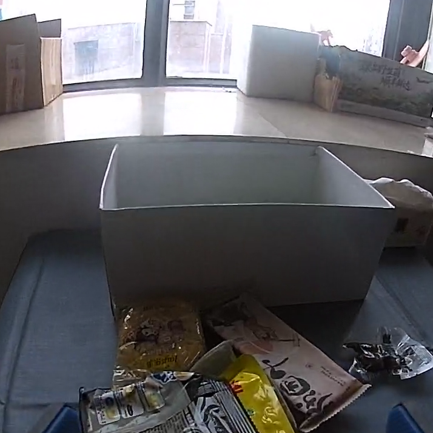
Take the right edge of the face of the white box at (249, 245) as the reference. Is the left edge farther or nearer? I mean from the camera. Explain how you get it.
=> Normal (right, down, forward): (0.17, 0.45, -0.88)
Result: nearer
